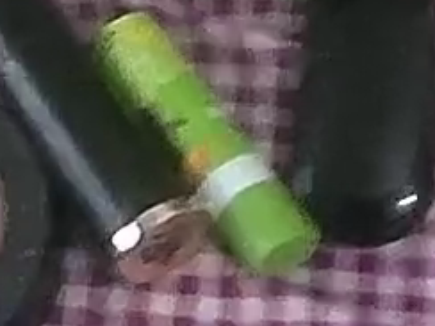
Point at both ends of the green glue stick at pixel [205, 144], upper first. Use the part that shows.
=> [114, 18] and [298, 269]
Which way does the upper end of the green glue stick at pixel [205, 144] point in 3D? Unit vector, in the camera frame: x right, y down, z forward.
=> (-0.53, -0.73, 0.43)
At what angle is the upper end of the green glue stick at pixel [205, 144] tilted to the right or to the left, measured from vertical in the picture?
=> left by 36°
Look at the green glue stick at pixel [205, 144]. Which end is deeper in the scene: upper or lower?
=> upper
